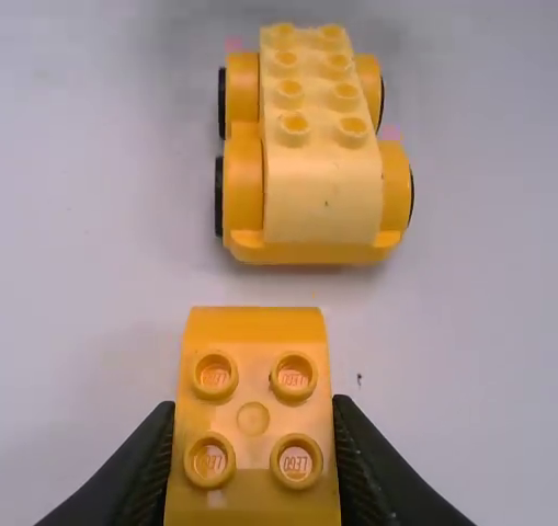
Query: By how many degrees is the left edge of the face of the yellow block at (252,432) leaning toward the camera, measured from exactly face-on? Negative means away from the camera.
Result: 0
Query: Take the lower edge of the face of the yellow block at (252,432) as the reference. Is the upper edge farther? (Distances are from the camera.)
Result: Yes
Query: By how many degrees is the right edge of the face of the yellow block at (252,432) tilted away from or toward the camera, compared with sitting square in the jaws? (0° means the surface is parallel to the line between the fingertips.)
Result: 0 deg
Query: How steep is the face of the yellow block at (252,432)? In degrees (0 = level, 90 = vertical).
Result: 3 deg
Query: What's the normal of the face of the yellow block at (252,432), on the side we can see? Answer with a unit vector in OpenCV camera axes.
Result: x=0.04, y=-0.52, z=-0.86
